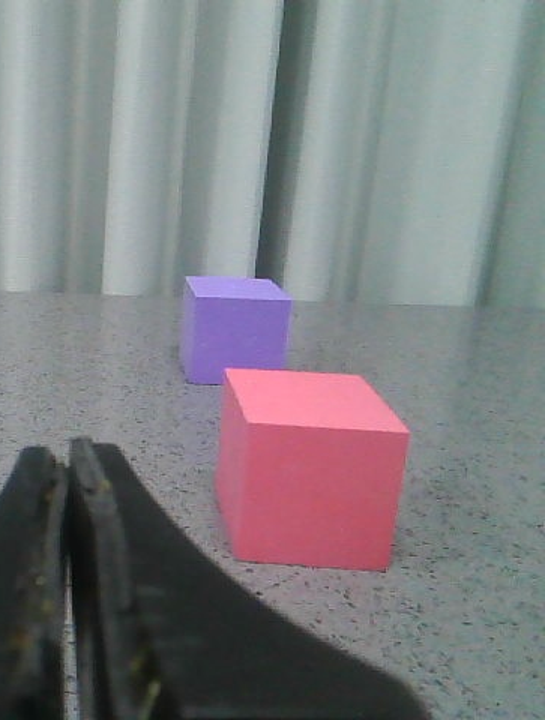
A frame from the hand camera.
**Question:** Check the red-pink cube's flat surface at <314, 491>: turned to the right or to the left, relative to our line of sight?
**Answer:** Right.

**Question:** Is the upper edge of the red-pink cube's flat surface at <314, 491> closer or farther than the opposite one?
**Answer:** Closer.

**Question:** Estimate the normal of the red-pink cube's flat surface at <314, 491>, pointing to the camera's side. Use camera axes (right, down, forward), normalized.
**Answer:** [0.15, 0.34, -0.93]

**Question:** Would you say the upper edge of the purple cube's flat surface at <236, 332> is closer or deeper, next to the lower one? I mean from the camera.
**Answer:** Closer.

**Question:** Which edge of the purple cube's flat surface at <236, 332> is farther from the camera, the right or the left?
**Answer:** Right.

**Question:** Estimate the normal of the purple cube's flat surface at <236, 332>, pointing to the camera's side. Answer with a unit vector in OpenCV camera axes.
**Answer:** [0.22, 0.34, -0.91]

